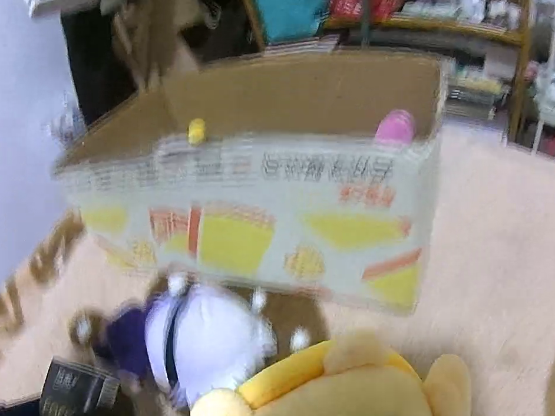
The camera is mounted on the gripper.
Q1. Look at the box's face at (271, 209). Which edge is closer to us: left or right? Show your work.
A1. Normal (right, down, forward): (-0.35, 0.65, -0.68)
Result: Right

